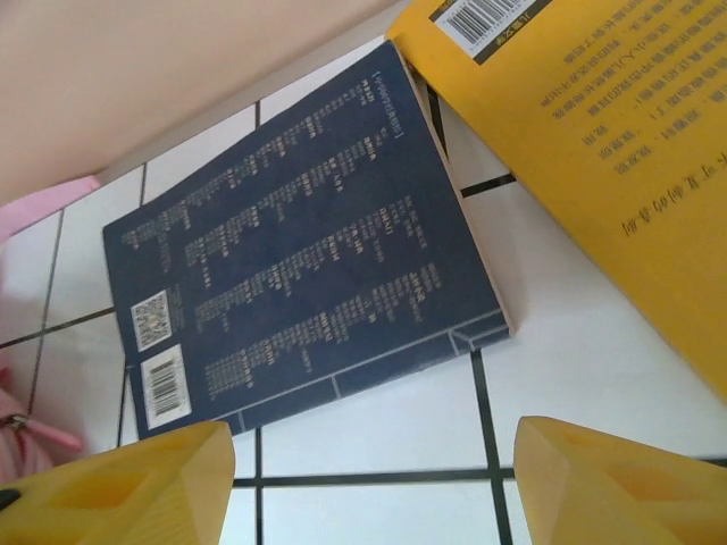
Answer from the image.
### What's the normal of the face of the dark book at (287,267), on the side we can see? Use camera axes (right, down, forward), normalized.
(-0.48, -0.18, -0.86)

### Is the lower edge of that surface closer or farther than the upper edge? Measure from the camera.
Closer.

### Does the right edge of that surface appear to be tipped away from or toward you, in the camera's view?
Toward me.

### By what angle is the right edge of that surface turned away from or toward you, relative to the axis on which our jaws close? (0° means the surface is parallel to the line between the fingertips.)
Toward me by 27 degrees.

